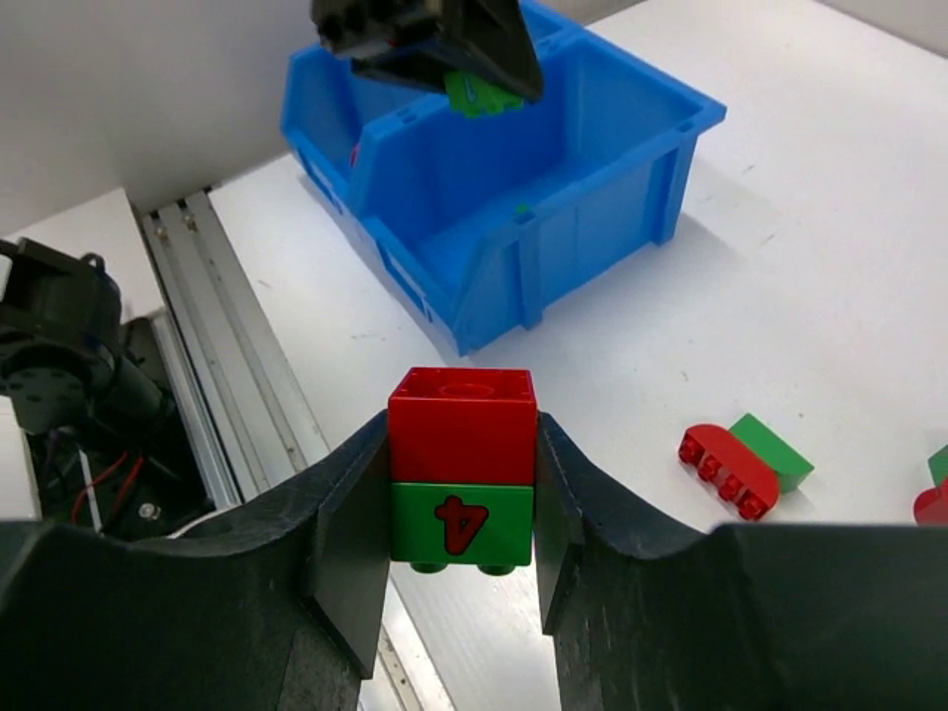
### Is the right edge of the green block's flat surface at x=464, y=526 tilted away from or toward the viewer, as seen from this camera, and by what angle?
0 degrees

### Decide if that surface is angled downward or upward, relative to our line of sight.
down

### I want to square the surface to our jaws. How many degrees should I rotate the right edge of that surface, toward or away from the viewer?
turn it toward the viewer by 2 degrees

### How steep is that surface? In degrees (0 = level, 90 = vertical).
45 degrees

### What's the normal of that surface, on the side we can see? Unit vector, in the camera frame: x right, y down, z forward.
x=0.01, y=0.19, z=-0.98

